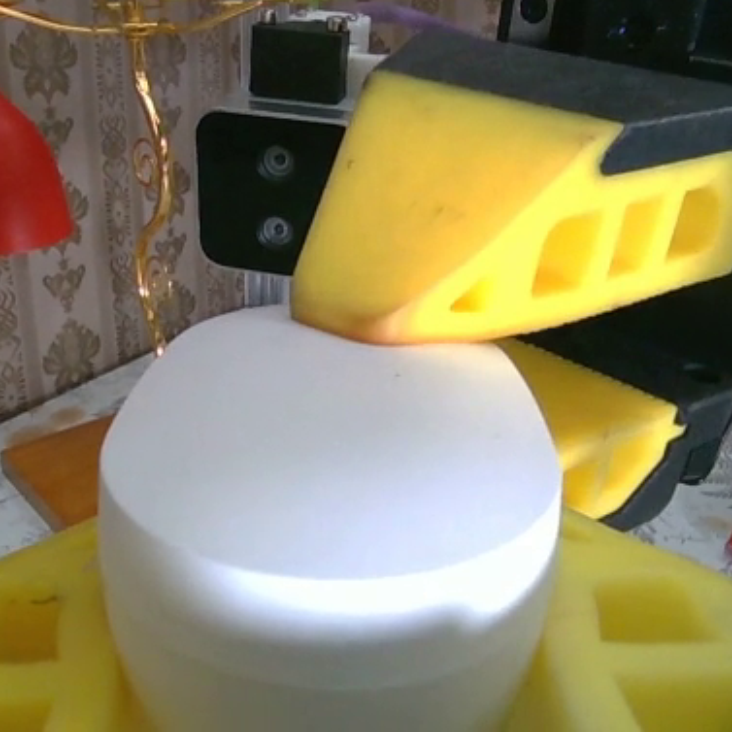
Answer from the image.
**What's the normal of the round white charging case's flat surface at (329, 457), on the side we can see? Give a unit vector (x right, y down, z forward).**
[0.06, -0.86, -0.50]

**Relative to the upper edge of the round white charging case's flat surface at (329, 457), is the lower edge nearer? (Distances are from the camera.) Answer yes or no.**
Yes.

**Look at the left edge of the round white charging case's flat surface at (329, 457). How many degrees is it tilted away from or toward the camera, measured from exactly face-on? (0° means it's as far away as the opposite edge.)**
3 degrees toward.

